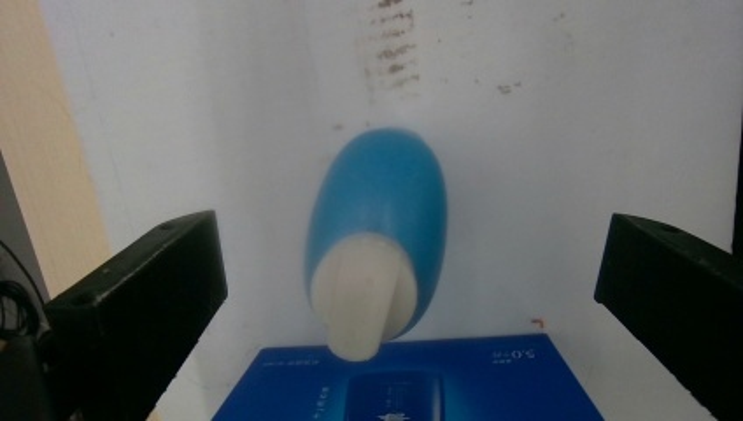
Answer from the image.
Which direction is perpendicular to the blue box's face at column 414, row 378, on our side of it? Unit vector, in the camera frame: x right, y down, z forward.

x=-0.11, y=-0.97, z=-0.22

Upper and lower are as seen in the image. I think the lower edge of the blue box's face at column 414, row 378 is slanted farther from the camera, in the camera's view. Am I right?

no

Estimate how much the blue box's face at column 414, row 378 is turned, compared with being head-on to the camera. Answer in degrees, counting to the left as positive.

6

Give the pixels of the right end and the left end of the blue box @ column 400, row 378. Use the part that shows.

column 591, row 373 and column 219, row 381

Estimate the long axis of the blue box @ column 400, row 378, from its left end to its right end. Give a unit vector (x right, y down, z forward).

x=0.99, y=-0.08, z=-0.13

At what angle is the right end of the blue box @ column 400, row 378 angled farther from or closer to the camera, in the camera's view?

6° closer

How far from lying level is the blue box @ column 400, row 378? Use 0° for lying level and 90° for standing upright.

2°

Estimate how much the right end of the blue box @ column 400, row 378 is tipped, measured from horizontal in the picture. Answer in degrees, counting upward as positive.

1

